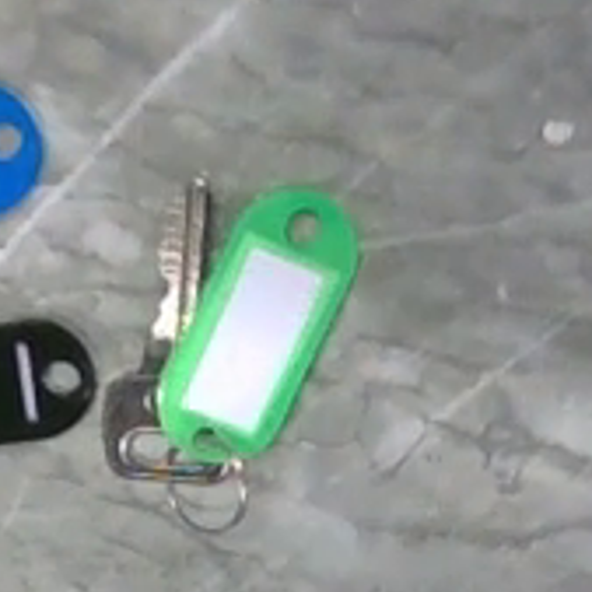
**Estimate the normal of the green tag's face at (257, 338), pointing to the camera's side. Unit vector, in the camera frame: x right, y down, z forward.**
(0.11, 0.21, -0.97)

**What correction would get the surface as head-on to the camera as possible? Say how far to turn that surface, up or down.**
turn it 14 deg up

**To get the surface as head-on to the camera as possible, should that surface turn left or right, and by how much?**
turn it 5 deg left

